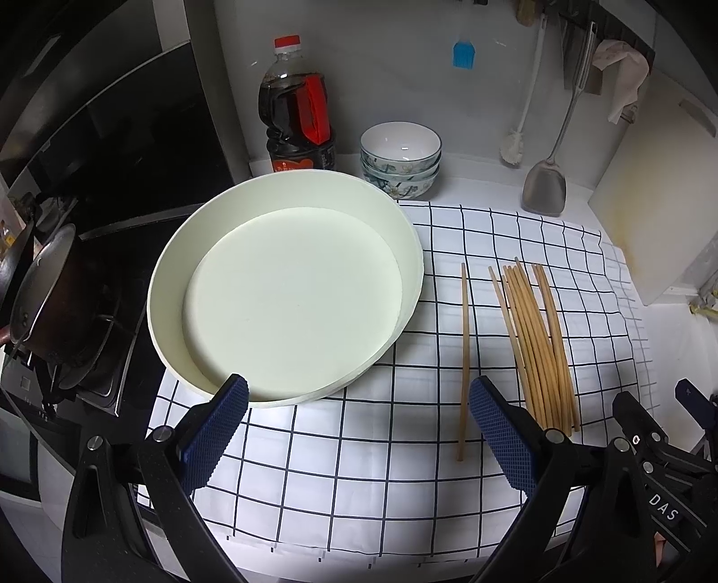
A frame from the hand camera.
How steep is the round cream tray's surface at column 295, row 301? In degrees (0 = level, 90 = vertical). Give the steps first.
Normal (right, down, forward): (-0.01, -0.53, -0.85)
Up: (-0.02, -0.56, -0.83)
Result: 1°
